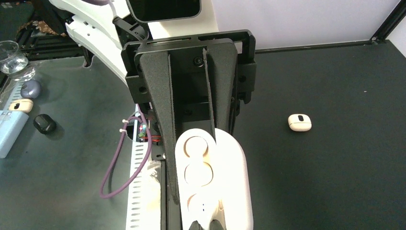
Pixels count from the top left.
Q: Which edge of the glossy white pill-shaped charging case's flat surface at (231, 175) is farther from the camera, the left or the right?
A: left
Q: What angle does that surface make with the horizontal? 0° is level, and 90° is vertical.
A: 21°
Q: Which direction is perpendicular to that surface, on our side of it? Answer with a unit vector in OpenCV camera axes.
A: [-0.29, -0.31, -0.91]
